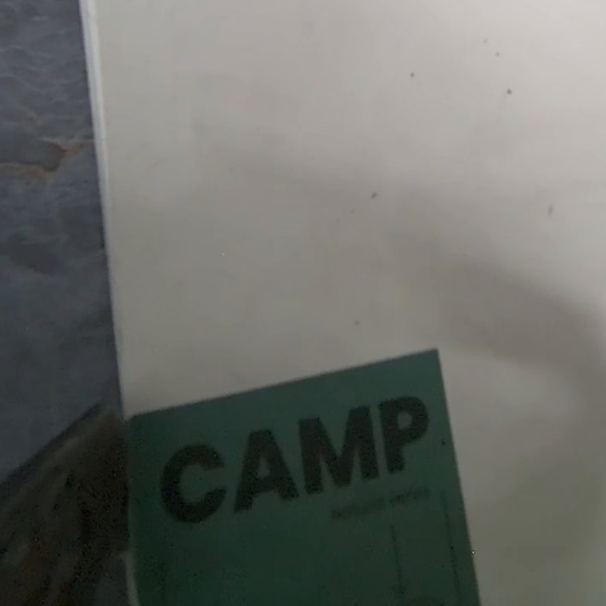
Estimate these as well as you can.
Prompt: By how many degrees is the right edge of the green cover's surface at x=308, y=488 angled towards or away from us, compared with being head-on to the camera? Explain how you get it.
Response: Normal (right, down, forward): [0.17, 0.06, -0.98]
Result: Away by 12°.

